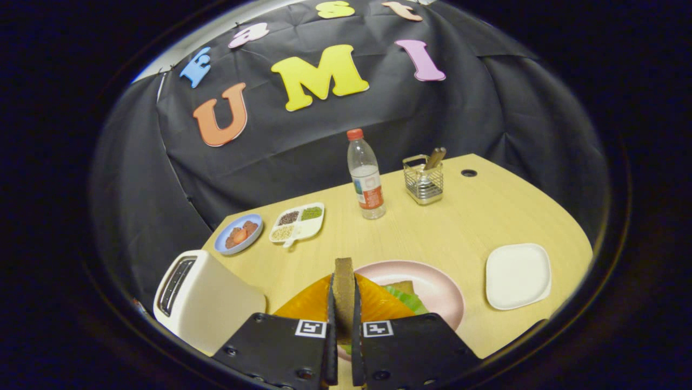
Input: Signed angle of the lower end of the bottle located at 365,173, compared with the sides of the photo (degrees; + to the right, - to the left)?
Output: 12
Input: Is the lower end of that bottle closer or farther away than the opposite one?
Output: Farther away
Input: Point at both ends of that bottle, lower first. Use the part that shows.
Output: 374,219 and 354,129
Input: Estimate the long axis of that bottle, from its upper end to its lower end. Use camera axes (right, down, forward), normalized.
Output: [0.22, 0.90, 0.37]
